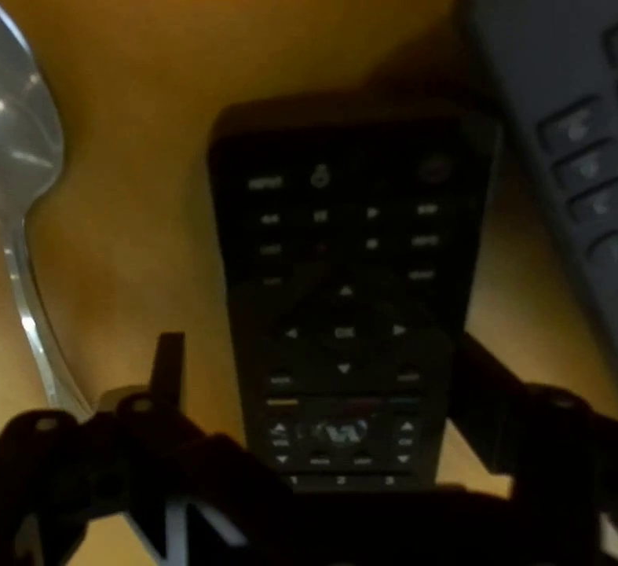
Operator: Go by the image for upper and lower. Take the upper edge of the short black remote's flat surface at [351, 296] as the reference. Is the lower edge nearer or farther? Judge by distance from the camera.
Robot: Farther
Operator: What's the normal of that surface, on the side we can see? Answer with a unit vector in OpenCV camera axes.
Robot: (0.04, 0.59, -0.81)
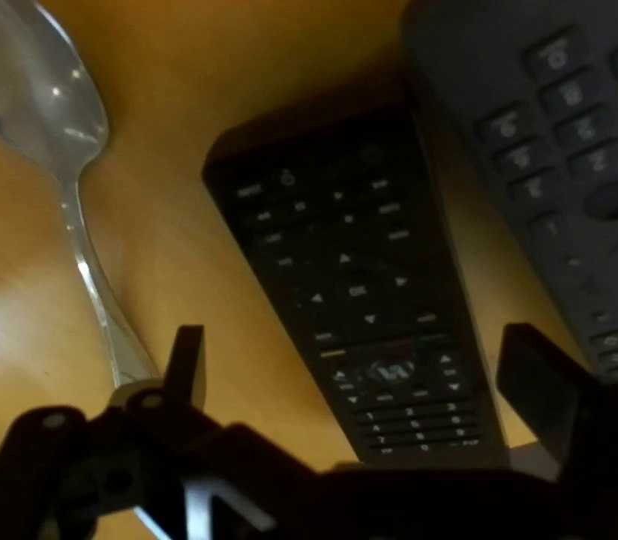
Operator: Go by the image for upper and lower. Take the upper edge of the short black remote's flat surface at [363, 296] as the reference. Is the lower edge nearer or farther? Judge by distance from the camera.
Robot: Farther
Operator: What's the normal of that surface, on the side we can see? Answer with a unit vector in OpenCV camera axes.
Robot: (-0.09, 0.66, -0.74)
